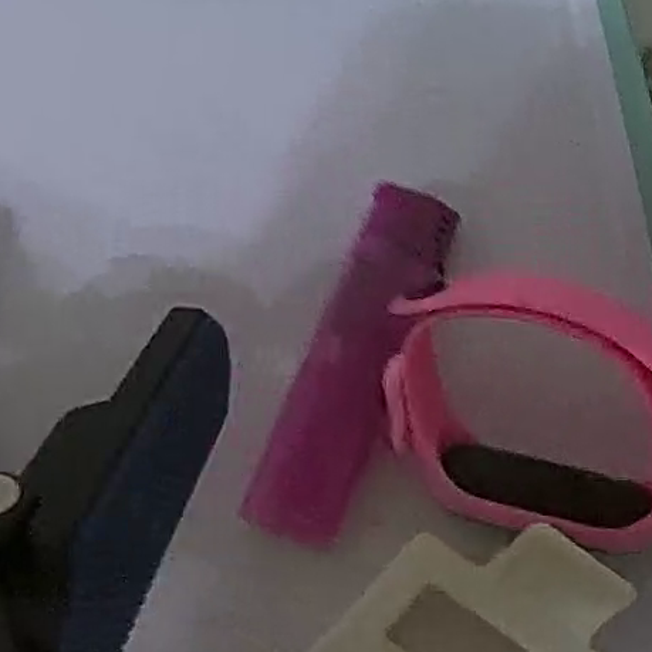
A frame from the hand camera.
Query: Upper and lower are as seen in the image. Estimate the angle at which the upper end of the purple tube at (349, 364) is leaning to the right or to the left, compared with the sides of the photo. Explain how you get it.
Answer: Ends: upper (417, 190); lower (281, 537)
Result: 21° right.
